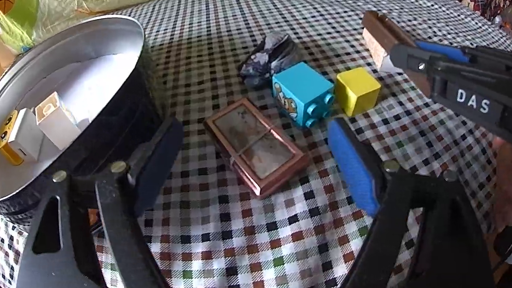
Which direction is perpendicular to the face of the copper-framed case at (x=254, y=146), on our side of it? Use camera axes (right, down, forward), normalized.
[-0.10, -0.51, -0.85]
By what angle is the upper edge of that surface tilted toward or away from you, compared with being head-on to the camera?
30 degrees away.
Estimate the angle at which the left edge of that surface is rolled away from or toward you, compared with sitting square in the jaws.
7 degrees away.
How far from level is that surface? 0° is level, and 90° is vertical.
2 degrees.
